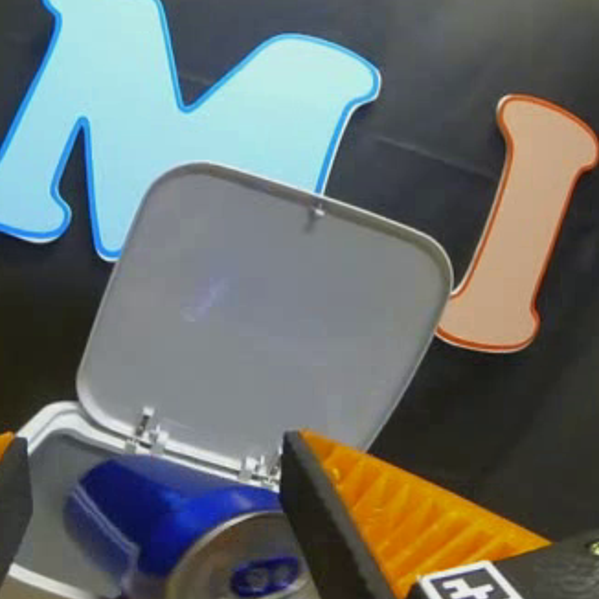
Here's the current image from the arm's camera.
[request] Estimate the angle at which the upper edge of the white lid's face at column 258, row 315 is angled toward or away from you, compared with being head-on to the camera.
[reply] toward by 16°
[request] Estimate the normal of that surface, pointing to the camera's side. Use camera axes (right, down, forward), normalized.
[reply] [0.09, 0.24, -0.97]
